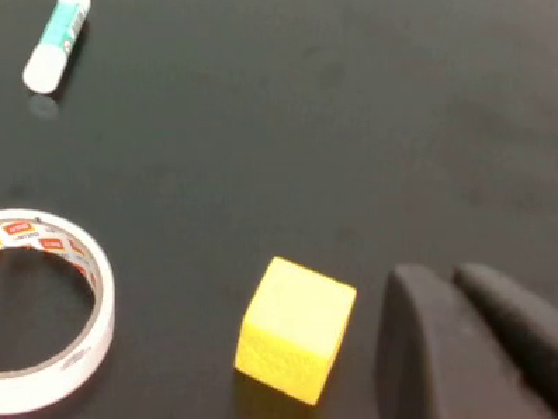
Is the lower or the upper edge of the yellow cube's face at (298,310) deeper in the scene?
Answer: The upper edge
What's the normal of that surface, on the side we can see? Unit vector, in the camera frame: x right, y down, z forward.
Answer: [0.14, -0.64, -0.75]
